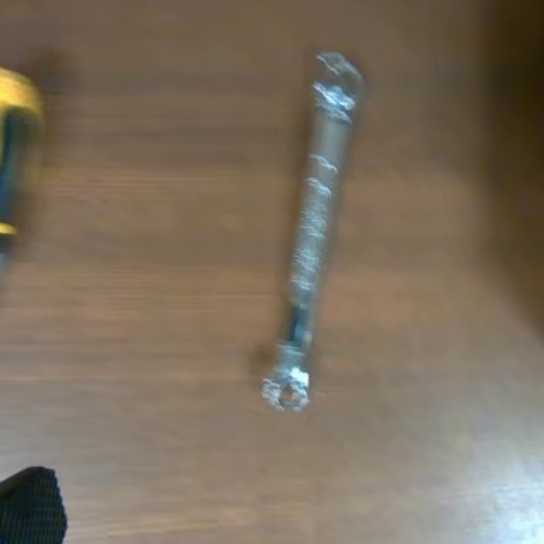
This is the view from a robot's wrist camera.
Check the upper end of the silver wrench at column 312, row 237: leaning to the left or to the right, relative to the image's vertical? right
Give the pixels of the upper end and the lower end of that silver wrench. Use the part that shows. column 341, row 54 and column 285, row 410
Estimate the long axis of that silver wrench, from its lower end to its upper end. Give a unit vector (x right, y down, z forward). x=0.16, y=-0.99, z=0.04
